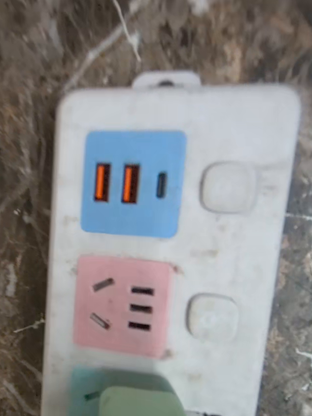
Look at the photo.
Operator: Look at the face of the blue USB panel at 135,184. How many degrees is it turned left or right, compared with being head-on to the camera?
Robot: Right by 1°.
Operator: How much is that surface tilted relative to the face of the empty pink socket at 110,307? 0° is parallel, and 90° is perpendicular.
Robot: 0°.
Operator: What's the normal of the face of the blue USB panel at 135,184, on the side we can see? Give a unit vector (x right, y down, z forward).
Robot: x=0.07, y=0.03, z=-1.00
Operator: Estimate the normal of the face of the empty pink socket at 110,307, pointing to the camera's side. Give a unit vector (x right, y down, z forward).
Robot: x=0.07, y=0.03, z=-1.00
